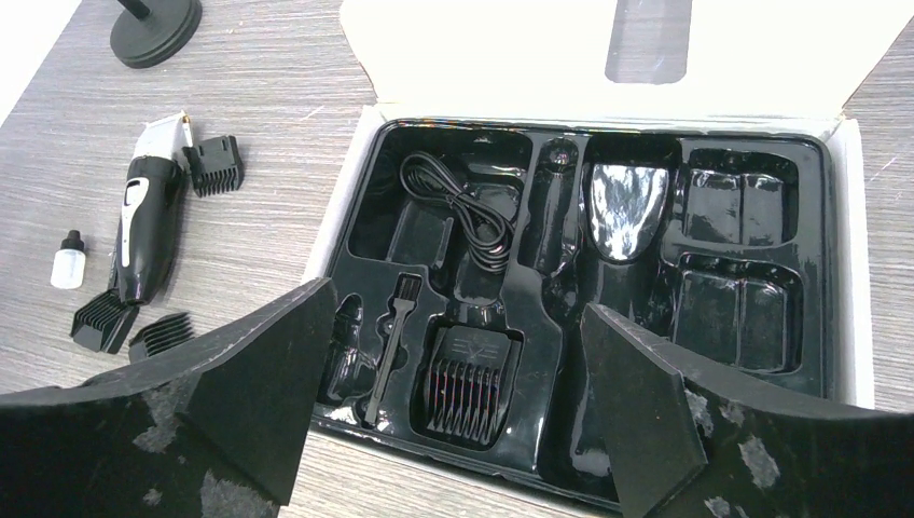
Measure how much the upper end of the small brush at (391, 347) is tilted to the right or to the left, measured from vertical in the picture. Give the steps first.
Ends: upper (412, 274); lower (369, 424)
Result: 16° to the right
